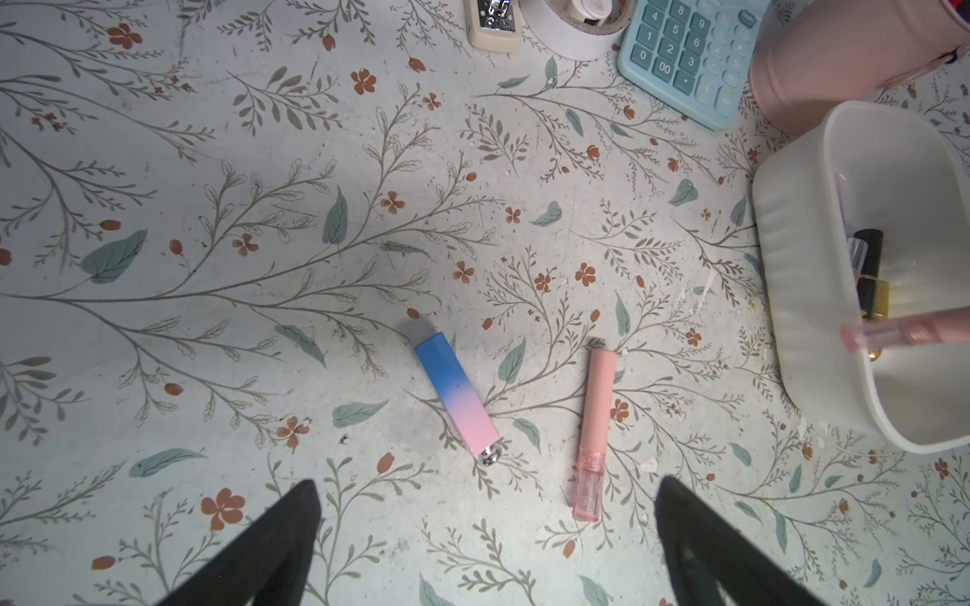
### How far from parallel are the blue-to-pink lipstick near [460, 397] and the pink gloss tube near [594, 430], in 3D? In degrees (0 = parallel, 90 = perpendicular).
40 degrees

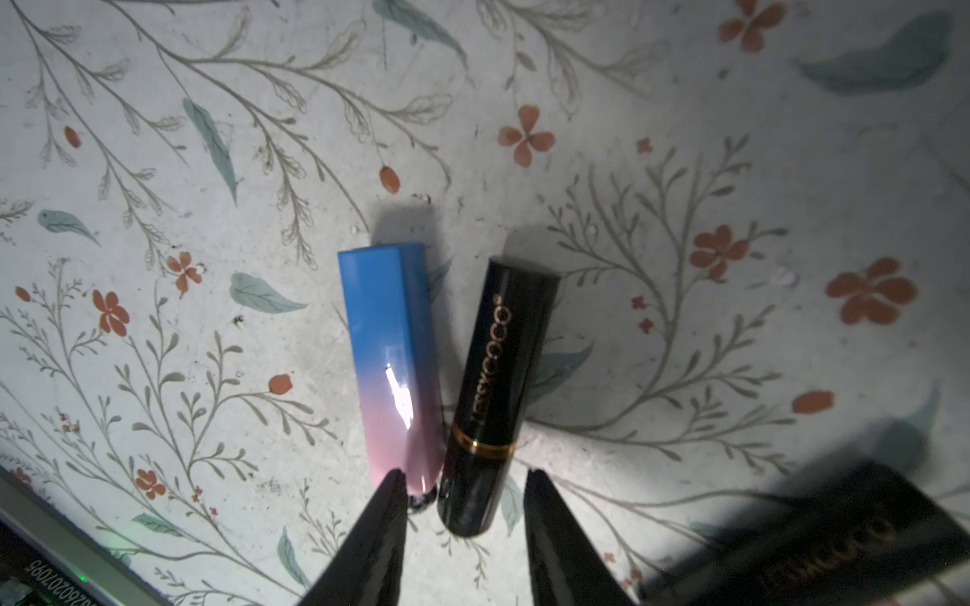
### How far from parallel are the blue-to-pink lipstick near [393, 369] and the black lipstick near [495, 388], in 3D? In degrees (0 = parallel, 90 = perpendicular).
20 degrees

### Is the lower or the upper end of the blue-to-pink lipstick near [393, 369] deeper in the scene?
Lower

